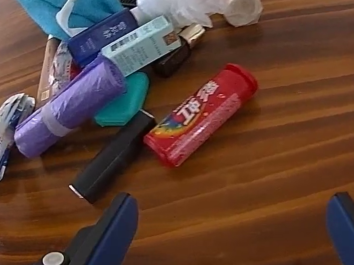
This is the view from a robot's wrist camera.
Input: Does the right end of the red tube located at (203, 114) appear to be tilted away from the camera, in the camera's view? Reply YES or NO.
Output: YES
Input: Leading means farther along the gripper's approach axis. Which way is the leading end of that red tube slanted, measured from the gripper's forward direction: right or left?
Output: Right.
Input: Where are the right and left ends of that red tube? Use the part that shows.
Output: (248, 71) and (158, 158)
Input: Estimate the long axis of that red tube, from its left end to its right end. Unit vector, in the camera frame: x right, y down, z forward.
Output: (0.71, -0.68, 0.19)
